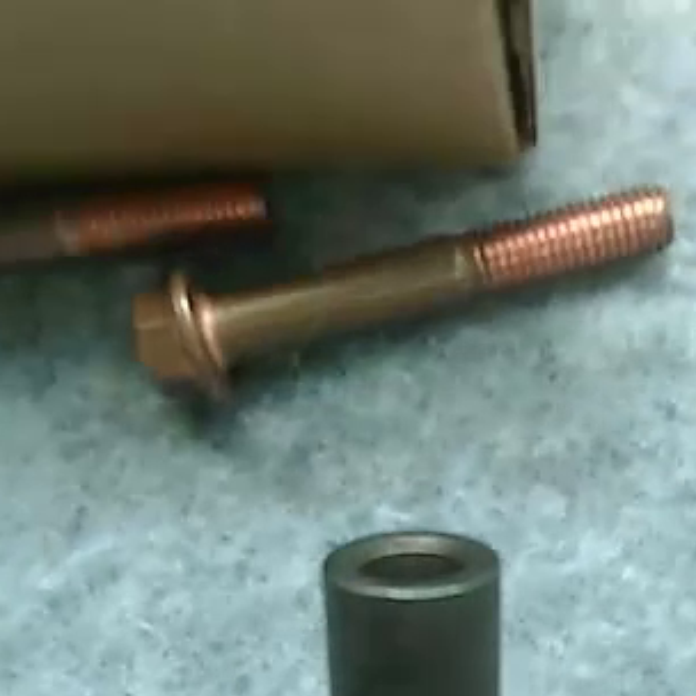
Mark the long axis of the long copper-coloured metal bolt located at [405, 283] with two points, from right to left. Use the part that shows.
[670, 209] and [139, 356]
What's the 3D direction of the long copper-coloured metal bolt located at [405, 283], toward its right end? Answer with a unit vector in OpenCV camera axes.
[0.96, -0.27, -0.09]
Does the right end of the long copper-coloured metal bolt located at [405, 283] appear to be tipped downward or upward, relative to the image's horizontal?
up
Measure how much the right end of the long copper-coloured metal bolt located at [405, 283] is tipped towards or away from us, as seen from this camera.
towards by 1°
